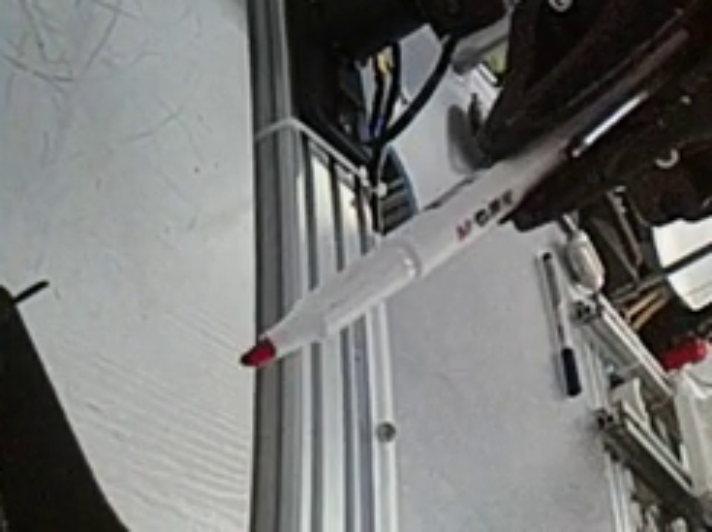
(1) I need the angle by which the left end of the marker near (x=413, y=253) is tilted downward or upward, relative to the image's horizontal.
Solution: downward by 35°
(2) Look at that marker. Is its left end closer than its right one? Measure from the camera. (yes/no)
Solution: yes
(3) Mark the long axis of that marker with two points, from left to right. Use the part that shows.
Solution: (x=242, y=361) and (x=575, y=130)
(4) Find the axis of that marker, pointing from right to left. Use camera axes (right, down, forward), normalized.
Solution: [-0.75, 0.48, -0.45]
